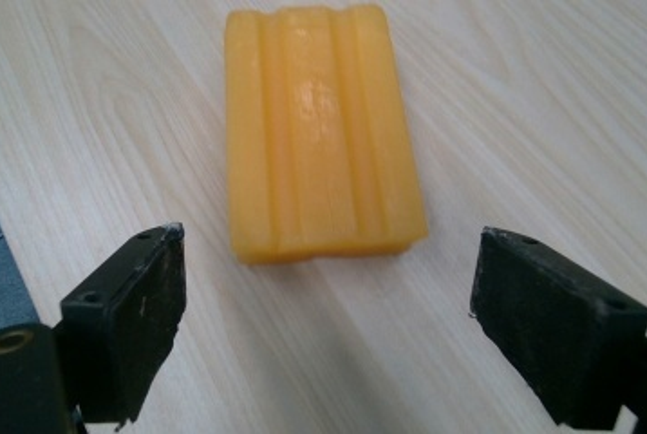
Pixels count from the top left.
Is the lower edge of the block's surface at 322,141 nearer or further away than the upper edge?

nearer

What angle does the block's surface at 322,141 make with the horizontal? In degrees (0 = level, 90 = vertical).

2°

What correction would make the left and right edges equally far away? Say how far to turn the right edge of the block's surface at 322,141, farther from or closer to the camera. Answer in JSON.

{"turn": "closer", "degrees": 6}

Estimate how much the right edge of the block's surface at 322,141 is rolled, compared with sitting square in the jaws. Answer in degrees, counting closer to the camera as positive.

-1

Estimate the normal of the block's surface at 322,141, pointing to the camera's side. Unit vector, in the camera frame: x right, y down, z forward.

(0.10, -0.30, -0.95)

